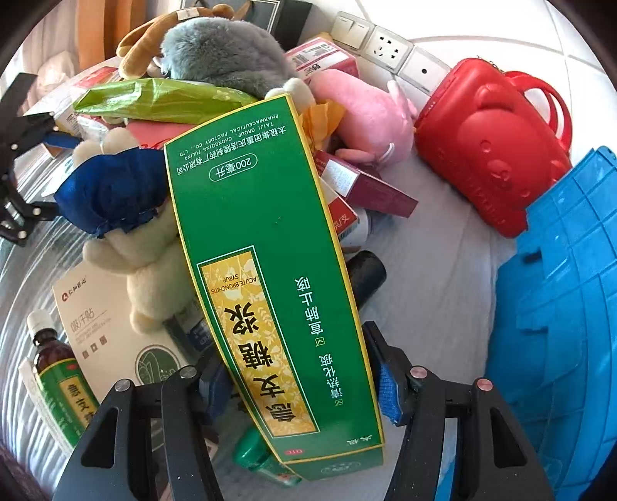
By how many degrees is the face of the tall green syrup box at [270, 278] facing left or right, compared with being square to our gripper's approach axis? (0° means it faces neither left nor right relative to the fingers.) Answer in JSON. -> {"direction": "none", "degrees": 0}
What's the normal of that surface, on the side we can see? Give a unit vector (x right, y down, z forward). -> x=0.02, y=0.05, z=-1.00
